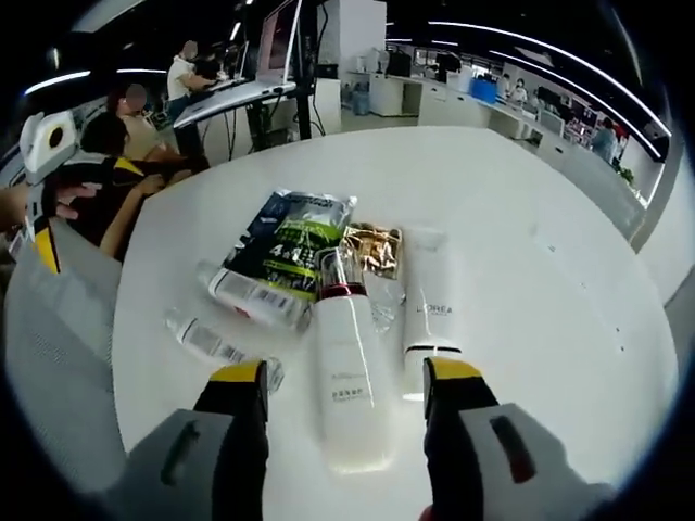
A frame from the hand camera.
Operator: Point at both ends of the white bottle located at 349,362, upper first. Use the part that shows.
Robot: 338,248 and 361,472
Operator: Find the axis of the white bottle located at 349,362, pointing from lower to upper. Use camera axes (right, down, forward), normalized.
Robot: [-0.09, -0.77, 0.64]
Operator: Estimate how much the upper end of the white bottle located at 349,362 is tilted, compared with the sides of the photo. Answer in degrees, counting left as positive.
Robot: 6
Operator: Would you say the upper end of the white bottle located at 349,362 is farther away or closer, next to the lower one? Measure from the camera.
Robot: farther away
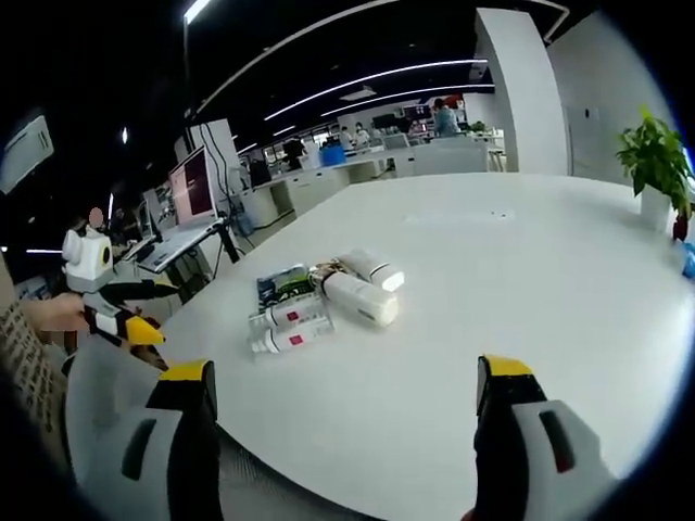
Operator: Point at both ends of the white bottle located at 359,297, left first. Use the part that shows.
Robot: 322,278 and 396,315
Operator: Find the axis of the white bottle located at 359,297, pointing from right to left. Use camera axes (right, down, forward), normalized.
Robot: [-0.65, -0.24, 0.72]
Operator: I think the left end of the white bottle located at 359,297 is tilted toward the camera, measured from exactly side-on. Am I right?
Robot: nope
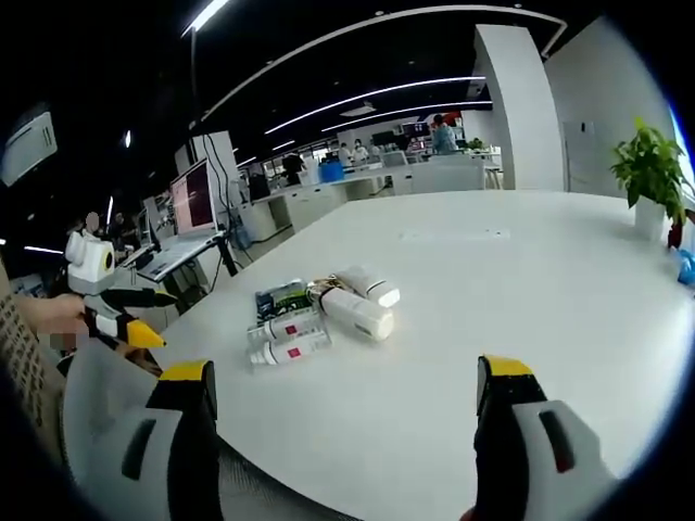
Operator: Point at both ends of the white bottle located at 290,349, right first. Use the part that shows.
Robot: 328,335 and 251,360
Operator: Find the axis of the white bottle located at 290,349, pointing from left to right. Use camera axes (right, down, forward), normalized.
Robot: [0.93, -0.33, 0.17]
